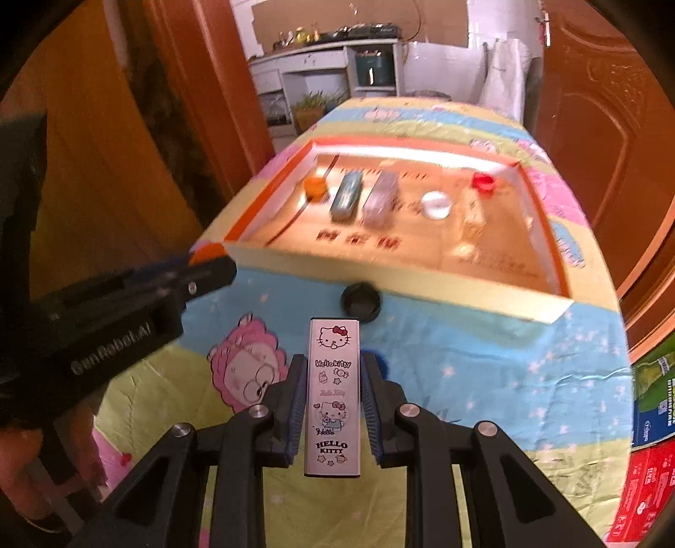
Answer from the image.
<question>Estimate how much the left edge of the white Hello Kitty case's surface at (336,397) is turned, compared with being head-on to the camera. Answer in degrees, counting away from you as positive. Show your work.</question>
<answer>Normal (right, down, forward): x=-0.03, y=-0.60, z=-0.80
Result: 2</answer>
